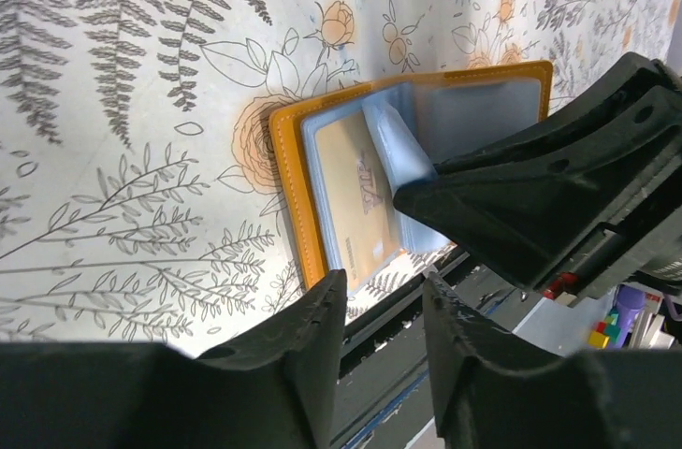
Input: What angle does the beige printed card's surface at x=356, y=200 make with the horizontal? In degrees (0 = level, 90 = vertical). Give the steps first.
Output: Normal (right, down, forward): [0.67, 0.27, -0.69]
Up: [0.64, 0.28, -0.72]
Result: 3°
